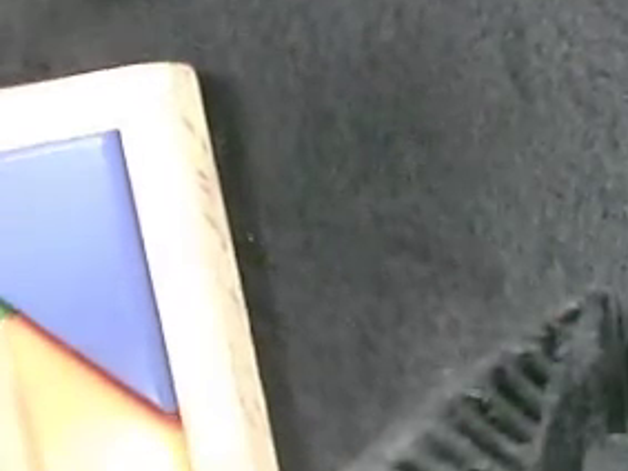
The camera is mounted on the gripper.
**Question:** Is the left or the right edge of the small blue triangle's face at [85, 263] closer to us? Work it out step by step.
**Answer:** Normal (right, down, forward): x=-0.39, y=0.09, z=-0.92
Result: right

